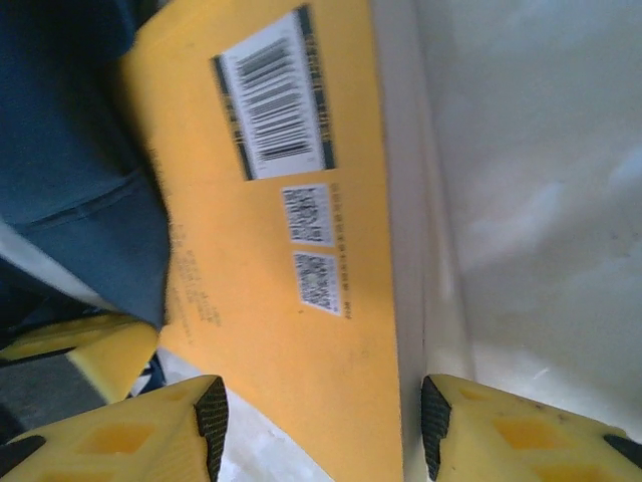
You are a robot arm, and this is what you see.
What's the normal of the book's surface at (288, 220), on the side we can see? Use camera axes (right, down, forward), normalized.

[-0.68, 0.32, -0.66]

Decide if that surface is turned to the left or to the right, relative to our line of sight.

left

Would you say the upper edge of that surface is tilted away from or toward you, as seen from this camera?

toward

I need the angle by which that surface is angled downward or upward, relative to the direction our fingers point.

0°

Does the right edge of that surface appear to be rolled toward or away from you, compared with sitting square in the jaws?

toward

